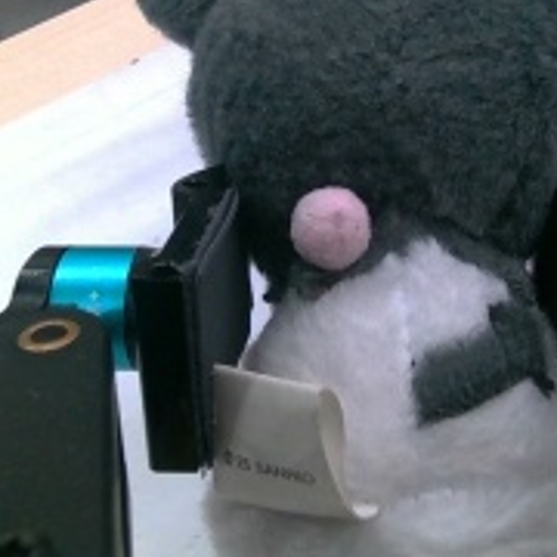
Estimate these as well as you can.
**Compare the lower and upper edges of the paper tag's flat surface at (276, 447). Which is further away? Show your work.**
Normal (right, down, forward): [-0.44, 0.32, -0.84]
Result: Lower.

